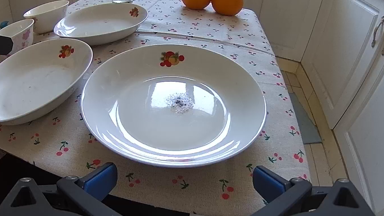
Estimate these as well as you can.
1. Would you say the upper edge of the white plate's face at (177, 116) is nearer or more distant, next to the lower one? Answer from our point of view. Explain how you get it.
Normal (right, down, forward): [0.04, -0.73, -0.68]
Result: more distant
